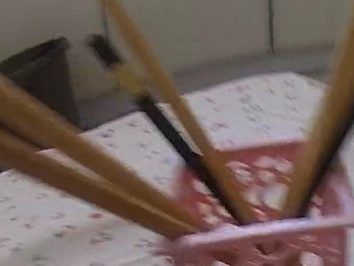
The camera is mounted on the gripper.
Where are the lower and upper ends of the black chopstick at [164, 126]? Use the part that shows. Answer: [240, 220] and [91, 34]
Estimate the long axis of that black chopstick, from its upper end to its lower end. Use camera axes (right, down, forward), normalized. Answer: x=0.63, y=0.78, z=-0.07
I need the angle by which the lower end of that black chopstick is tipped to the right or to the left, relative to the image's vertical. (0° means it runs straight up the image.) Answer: 39° to the right
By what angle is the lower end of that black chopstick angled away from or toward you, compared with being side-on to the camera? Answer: 6° toward me
